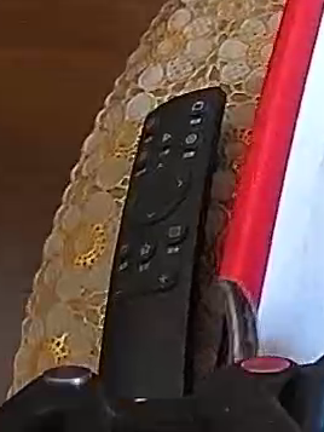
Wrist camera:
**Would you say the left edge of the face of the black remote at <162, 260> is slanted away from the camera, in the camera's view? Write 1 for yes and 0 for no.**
1

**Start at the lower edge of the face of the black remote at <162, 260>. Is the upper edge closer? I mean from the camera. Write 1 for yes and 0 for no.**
0

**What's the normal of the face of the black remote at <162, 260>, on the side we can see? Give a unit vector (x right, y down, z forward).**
[-0.53, -0.54, -0.65]

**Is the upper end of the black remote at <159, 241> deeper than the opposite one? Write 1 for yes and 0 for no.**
1

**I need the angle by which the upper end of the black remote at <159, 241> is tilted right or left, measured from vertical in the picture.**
8° right.

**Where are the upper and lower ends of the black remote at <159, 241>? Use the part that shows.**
<187, 79> and <140, 403>

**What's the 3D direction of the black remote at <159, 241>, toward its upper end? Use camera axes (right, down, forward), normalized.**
[0.15, -0.82, 0.56]

